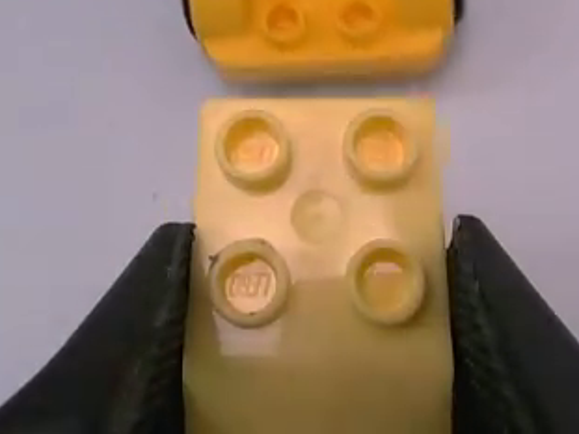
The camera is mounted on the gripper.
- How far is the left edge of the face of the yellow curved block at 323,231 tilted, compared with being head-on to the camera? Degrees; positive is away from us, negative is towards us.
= 0
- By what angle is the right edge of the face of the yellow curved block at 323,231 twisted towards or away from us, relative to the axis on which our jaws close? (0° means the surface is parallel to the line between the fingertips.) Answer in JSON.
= {"direction": "none", "degrees": 0}
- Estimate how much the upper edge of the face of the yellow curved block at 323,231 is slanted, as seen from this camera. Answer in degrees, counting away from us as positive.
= 9
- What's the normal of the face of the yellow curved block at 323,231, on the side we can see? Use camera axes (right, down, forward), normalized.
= x=-0.05, y=-0.17, z=-0.98
